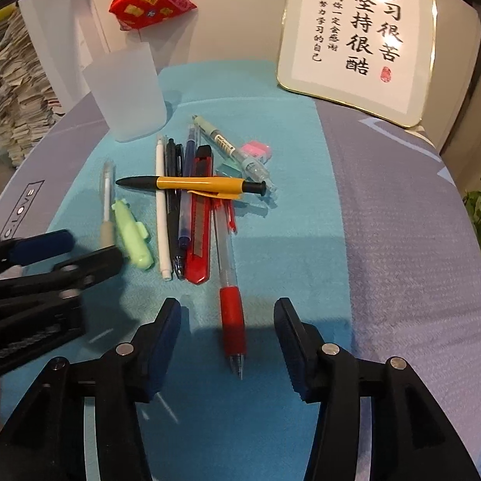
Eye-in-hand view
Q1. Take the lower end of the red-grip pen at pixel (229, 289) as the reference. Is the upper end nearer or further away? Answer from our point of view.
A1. further away

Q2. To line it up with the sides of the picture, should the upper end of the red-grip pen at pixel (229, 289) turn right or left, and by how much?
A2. turn it 6 deg right

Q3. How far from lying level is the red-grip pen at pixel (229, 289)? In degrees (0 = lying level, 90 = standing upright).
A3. 4 deg

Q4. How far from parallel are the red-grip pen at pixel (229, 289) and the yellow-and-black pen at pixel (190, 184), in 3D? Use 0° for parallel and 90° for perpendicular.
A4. 66 deg

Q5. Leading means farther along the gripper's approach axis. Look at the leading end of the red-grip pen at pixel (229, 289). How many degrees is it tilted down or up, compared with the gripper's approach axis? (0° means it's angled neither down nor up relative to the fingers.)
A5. 40 deg up

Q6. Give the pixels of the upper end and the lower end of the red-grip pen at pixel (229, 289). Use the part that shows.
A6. (220, 199) and (239, 379)

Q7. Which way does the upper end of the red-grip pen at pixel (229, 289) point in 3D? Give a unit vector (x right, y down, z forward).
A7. (-0.12, -0.81, 0.57)

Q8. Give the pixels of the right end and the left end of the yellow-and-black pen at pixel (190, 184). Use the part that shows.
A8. (266, 191) and (115, 181)

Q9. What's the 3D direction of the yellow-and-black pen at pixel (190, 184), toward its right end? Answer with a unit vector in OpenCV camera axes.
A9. (0.94, 0.16, -0.29)

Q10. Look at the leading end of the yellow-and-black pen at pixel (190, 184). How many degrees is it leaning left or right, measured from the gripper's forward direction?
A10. 68 deg left

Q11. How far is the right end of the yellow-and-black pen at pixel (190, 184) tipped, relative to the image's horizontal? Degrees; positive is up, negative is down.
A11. -4

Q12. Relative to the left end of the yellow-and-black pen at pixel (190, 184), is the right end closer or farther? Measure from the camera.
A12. closer

